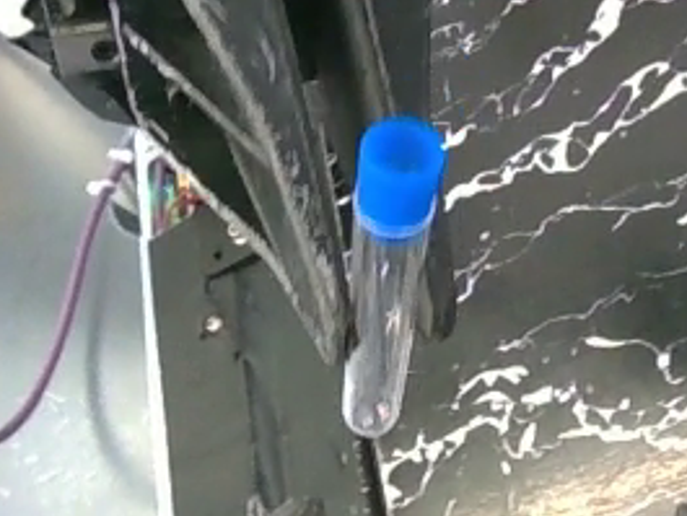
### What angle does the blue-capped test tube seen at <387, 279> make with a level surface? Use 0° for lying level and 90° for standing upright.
51°.

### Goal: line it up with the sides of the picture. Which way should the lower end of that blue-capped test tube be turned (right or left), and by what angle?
Turn it 6° right.

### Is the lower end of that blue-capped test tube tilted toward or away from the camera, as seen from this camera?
Away from the camera.

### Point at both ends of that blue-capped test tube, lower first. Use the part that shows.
<371, 437> and <403, 116>

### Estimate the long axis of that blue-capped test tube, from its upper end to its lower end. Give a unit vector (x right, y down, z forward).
(-0.04, 0.68, 0.73)

